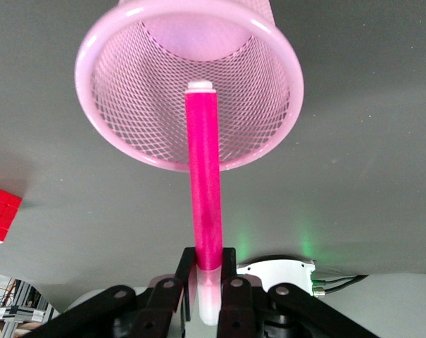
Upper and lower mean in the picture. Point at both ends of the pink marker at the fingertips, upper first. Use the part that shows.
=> (200, 80) and (211, 325)
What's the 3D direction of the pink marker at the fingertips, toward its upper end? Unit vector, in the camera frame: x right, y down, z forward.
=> [-0.03, -0.94, -0.33]
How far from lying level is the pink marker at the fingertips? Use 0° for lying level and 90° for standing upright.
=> 36°
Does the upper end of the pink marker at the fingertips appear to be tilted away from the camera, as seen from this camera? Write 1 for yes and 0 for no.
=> 0
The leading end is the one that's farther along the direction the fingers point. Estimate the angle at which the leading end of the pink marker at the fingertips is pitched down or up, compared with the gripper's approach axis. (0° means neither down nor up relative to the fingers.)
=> down by 75°
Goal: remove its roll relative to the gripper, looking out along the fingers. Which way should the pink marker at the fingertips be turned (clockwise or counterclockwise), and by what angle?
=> 0°
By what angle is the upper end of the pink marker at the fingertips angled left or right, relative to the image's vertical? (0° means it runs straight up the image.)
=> left by 3°
